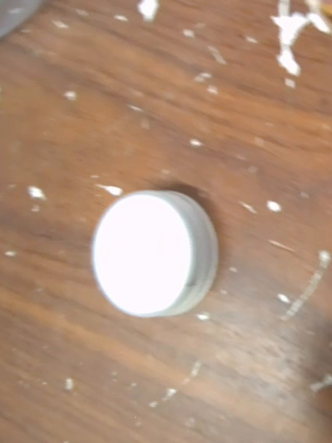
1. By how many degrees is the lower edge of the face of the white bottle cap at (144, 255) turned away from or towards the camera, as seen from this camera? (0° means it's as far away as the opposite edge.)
towards by 2 degrees
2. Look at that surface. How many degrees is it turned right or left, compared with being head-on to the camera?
left by 36 degrees
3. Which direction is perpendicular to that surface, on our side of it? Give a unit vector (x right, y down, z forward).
(-0.56, -0.09, -0.83)
